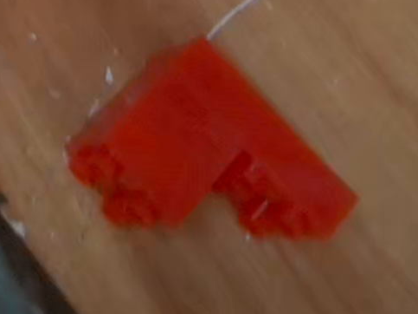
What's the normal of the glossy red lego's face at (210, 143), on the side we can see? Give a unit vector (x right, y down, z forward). [0.54, -0.16, -0.82]
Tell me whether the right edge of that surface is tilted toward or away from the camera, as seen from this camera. Away
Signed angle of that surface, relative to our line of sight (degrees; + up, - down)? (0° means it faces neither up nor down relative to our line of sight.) 12
